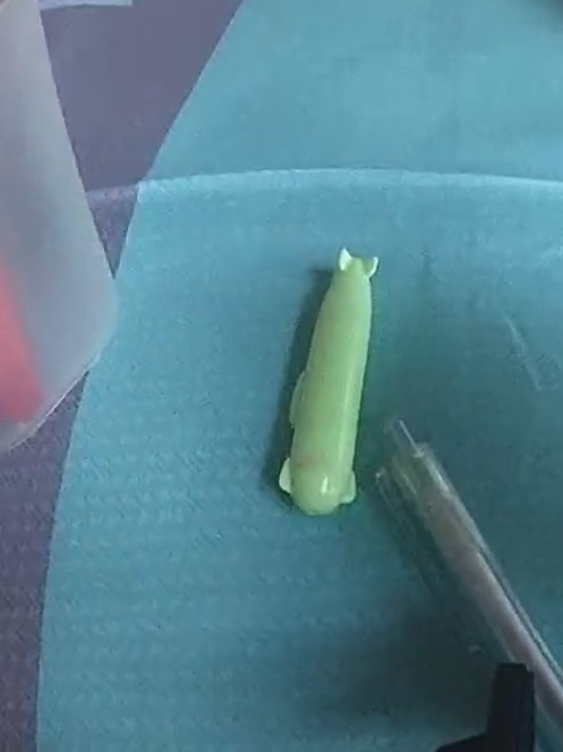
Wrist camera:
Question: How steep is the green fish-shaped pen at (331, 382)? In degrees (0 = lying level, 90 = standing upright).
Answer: 2 degrees.

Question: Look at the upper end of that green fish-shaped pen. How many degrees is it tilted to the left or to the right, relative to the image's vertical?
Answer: 10 degrees right.

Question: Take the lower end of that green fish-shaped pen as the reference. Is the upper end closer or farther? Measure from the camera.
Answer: Farther.

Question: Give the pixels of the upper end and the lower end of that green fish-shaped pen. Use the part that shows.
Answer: (358, 250) and (310, 515)

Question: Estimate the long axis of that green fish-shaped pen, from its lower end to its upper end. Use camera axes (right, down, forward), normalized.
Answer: x=0.18, y=-0.84, z=0.52

